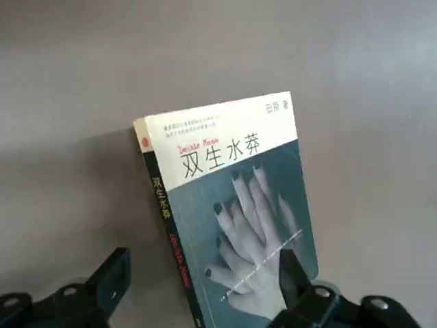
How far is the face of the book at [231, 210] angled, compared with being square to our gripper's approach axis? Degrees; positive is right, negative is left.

44

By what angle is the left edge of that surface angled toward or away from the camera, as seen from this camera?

45° toward the camera

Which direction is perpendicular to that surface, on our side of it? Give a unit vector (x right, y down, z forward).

x=0.67, y=-0.05, z=-0.74

